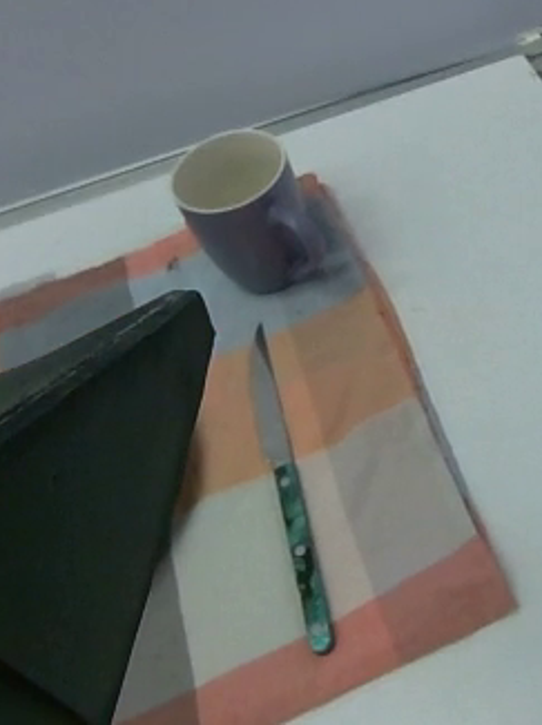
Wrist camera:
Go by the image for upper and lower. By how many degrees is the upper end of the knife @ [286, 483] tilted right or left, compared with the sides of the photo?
Left by 14°.

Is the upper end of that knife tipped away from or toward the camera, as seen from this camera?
Away.

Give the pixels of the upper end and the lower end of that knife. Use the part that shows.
[249, 327] and [327, 652]

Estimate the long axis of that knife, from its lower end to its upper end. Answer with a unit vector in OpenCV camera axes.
x=-0.20, y=-0.73, z=0.65

